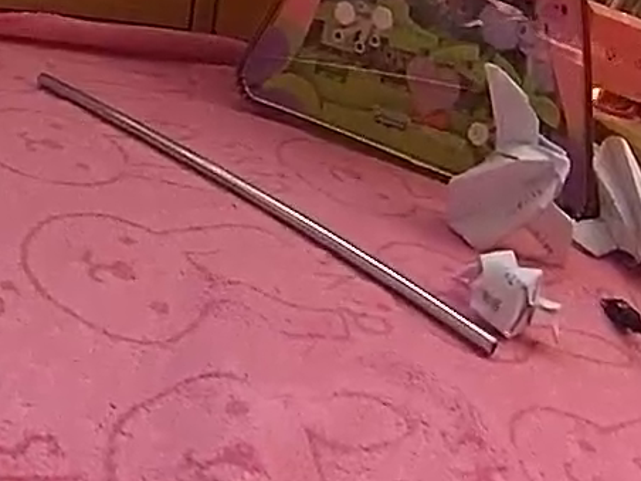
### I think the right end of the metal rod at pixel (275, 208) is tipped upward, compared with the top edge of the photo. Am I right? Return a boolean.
false

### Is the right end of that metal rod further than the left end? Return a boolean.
false

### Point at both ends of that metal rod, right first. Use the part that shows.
(498, 352) and (39, 78)

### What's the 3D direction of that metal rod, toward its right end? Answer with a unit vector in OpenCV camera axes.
x=0.78, y=0.43, z=-0.47

